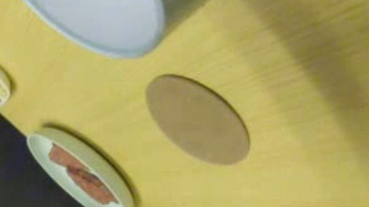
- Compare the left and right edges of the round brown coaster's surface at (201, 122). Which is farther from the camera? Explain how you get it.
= Normal (right, down, forward): (-0.57, 0.63, -0.53)
Result: the left edge
